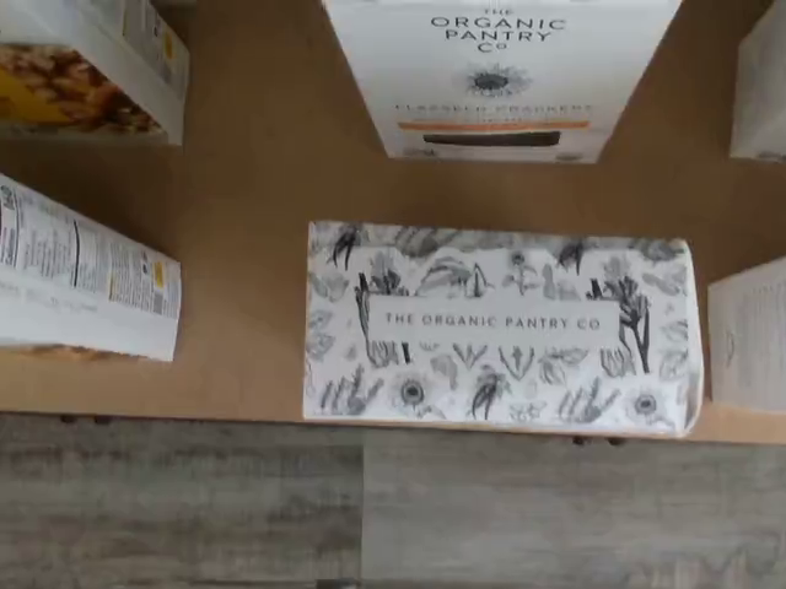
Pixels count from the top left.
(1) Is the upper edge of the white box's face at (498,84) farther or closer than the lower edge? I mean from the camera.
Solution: Closer.
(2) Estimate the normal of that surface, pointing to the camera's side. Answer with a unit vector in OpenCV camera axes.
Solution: [-0.02, 0.99, -0.13]
